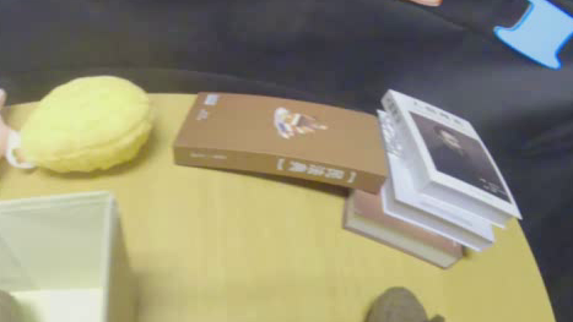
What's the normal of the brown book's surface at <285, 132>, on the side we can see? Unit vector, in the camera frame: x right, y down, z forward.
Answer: [0.16, -0.75, -0.64]
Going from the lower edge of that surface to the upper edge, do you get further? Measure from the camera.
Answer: yes
